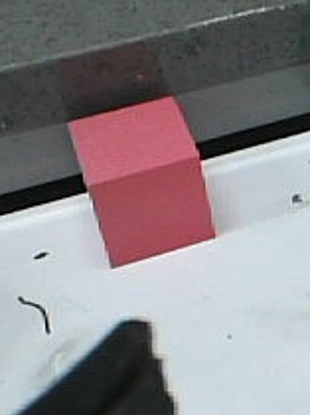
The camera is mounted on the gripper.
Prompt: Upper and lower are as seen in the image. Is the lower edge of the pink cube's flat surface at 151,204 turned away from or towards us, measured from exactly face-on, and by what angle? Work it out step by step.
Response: Normal (right, down, forward): (0.21, 0.62, -0.76)
Result: 39 deg away

